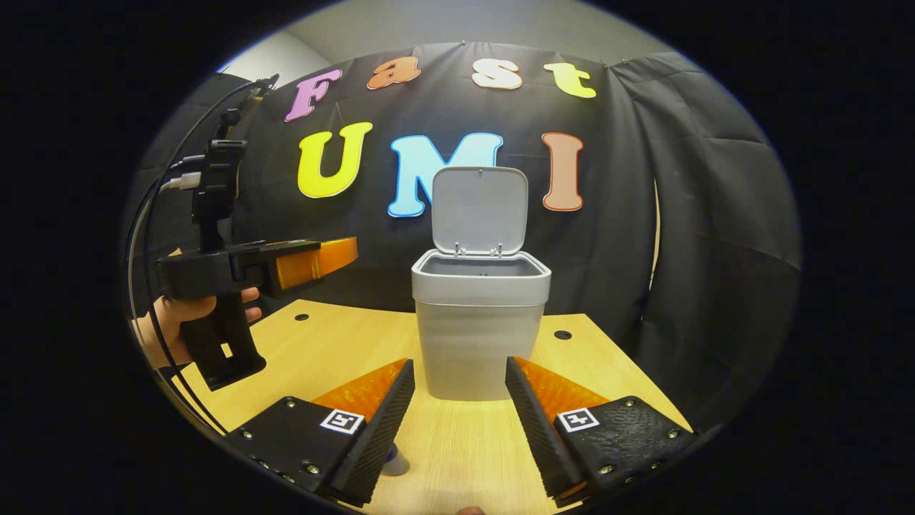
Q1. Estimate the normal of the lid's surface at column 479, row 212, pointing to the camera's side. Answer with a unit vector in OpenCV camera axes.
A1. [-0.06, 0.33, -0.94]

